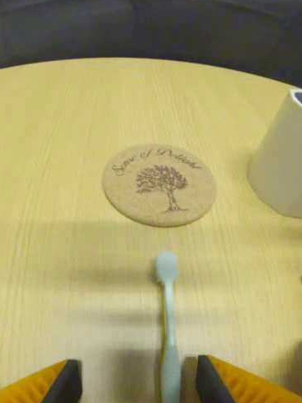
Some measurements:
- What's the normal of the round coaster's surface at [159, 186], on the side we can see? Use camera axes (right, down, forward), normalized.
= (0.13, -0.57, -0.81)
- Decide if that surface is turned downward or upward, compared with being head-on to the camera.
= upward
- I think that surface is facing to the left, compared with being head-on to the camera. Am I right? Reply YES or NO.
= NO
